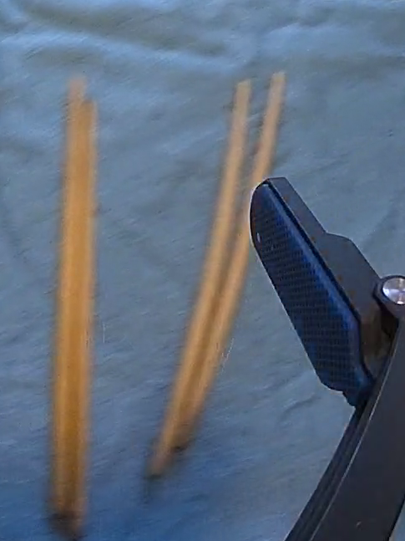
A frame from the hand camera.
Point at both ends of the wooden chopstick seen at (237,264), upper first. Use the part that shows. (276,72) and (177,448)
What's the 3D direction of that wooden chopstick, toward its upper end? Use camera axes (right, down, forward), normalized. x=0.25, y=-0.92, z=0.31
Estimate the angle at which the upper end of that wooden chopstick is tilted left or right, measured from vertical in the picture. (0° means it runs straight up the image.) right by 15°
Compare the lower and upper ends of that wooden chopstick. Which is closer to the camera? lower
